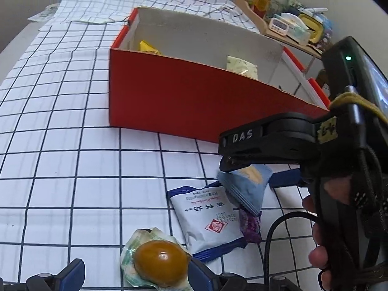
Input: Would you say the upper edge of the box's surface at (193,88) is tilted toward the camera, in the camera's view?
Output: yes
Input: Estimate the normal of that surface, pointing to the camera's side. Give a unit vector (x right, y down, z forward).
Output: (-0.01, 0.76, -0.65)
